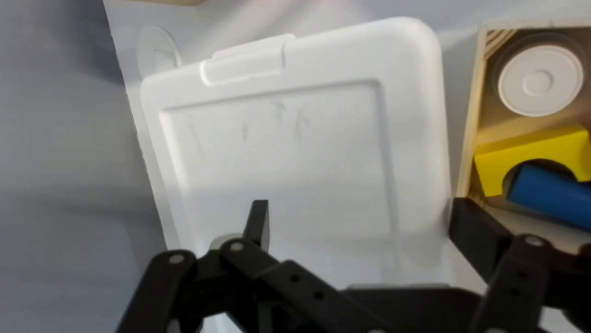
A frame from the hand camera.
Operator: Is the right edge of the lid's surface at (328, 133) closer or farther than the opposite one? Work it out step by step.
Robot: Normal (right, down, forward): x=-0.44, y=0.34, z=-0.83
Result: closer
